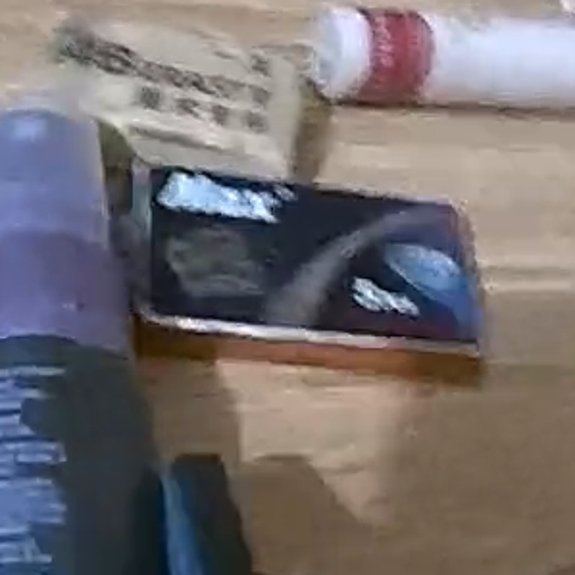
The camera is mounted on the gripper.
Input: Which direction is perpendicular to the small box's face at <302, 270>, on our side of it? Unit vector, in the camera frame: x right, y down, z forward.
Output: (0.27, -0.58, -0.77)
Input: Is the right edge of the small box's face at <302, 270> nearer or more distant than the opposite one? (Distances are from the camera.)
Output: more distant
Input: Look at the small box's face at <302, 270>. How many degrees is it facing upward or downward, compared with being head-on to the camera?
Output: 38 deg upward
